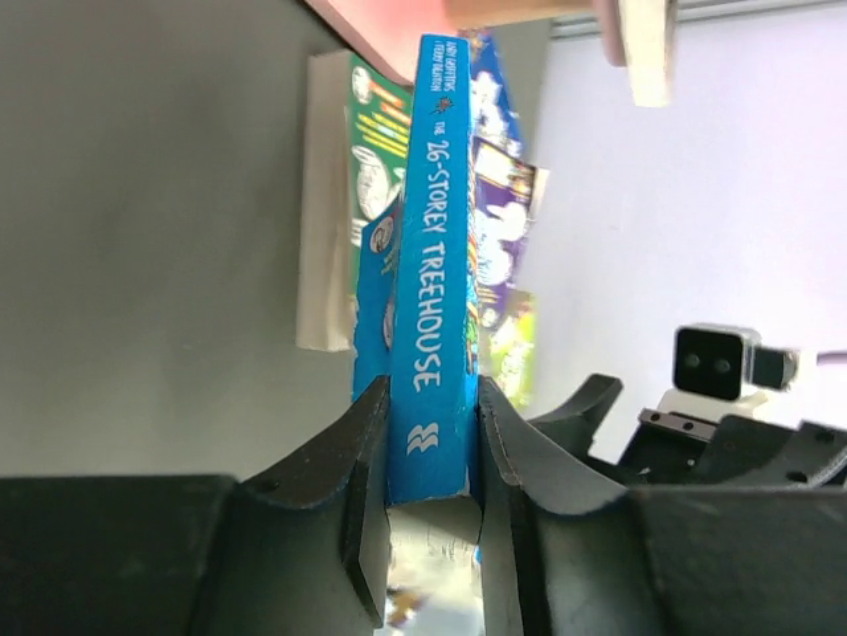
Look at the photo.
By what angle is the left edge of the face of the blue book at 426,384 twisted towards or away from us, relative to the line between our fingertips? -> away from us by 12 degrees
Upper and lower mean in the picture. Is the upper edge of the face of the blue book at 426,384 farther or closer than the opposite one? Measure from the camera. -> farther
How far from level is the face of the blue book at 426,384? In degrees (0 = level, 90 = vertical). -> 84 degrees
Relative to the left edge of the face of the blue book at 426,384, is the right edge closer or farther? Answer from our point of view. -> closer
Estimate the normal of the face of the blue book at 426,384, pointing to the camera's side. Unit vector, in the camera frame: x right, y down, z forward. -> x=-0.24, y=-0.50, z=-0.83
